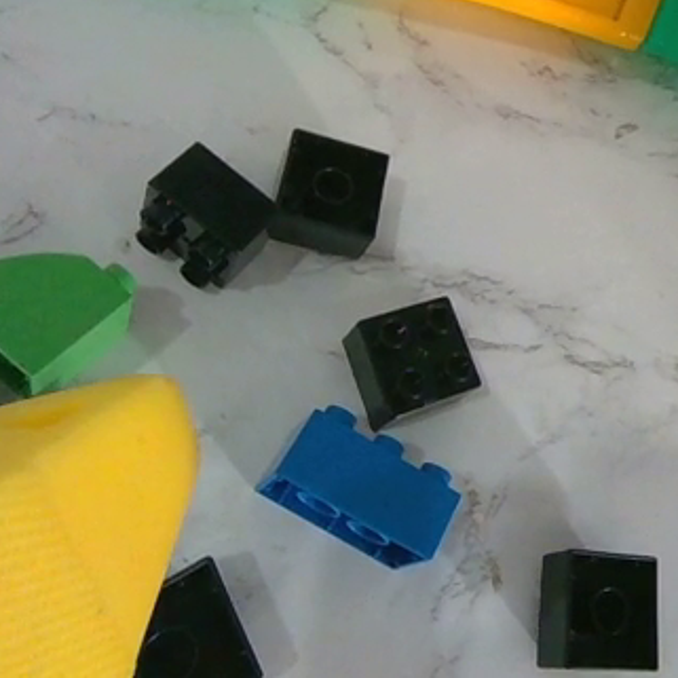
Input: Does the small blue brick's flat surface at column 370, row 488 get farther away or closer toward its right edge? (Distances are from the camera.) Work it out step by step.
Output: Normal (right, down, forward): [0.22, -0.28, -0.93]
Result: Farther away.
